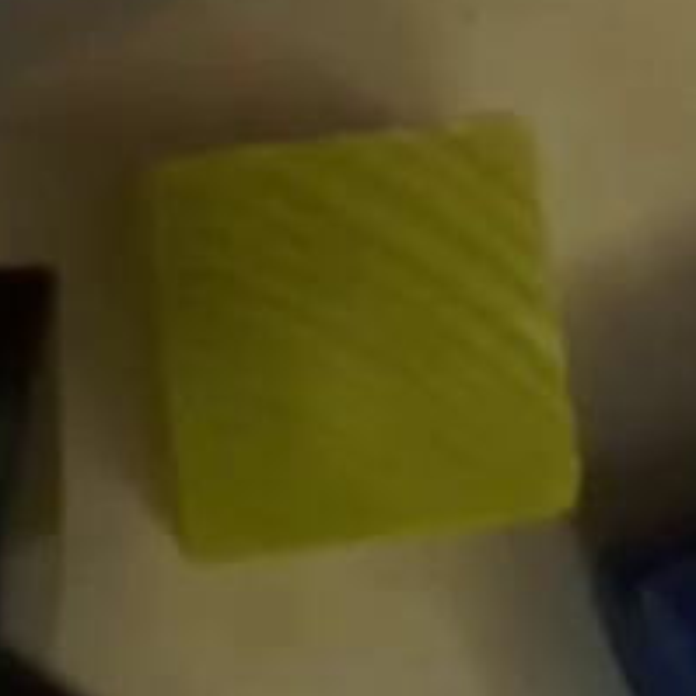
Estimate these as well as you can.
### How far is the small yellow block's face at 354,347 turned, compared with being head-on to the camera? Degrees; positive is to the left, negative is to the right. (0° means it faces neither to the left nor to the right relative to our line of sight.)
-4

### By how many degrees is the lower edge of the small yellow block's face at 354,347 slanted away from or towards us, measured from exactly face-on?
1 deg towards

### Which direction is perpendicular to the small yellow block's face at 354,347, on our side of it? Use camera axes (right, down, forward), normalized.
[0.06, -0.01, -1.00]

